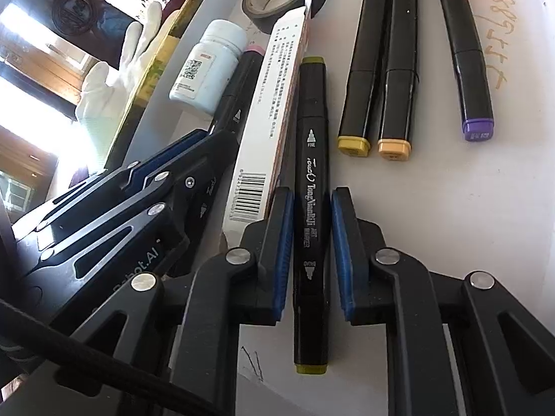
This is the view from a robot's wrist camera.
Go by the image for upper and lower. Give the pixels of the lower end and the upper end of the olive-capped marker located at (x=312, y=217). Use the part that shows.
(x=311, y=375) and (x=312, y=56)

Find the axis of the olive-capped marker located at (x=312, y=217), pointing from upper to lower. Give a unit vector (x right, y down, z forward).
(-0.04, 0.97, -0.25)

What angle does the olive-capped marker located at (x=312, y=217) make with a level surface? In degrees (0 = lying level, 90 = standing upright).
3 degrees

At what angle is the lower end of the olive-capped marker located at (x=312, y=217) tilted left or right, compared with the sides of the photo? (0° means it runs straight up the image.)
0 degrees

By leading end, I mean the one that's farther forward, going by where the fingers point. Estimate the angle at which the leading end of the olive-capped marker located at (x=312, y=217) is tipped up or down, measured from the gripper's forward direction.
Up by 45 degrees

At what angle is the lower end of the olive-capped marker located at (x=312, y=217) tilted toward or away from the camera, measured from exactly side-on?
Toward the camera by 17 degrees

